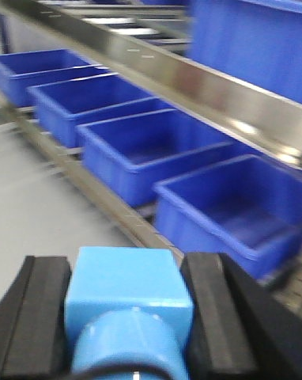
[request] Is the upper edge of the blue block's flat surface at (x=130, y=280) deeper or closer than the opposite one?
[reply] deeper
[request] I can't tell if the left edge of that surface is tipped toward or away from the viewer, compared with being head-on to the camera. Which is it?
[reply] toward
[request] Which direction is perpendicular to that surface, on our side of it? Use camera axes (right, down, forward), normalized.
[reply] x=0.09, y=-0.95, z=-0.31
